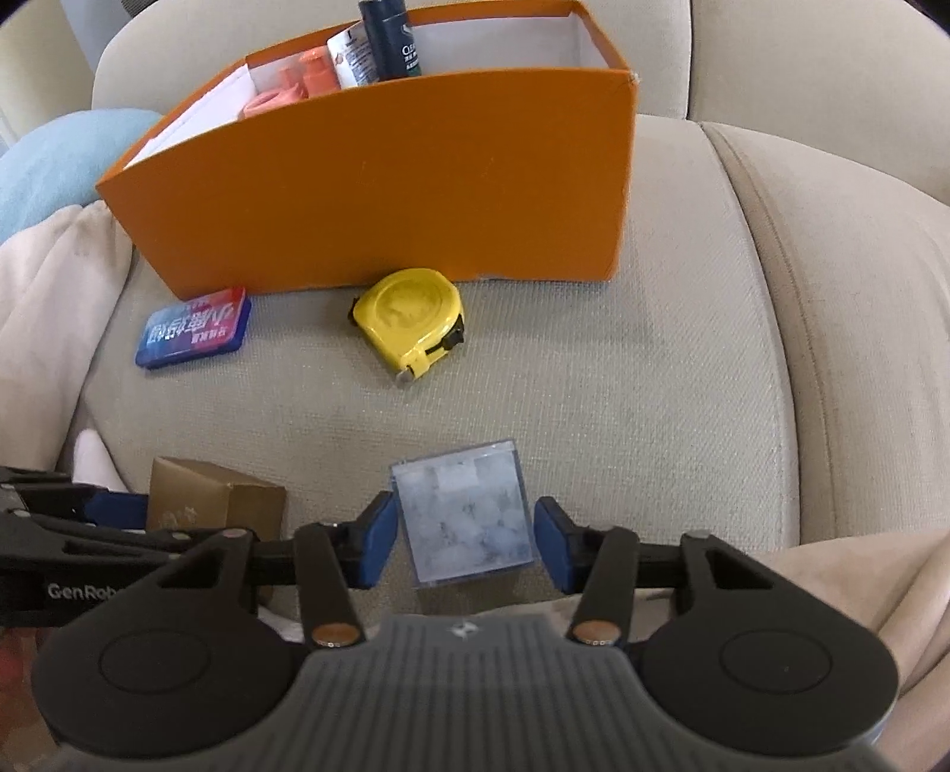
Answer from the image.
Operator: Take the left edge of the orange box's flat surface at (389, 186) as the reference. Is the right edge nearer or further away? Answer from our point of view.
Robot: nearer
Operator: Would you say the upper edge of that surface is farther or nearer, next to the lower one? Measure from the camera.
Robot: nearer
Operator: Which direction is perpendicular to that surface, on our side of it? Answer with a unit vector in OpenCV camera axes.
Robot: x=-0.09, y=0.88, z=-0.48
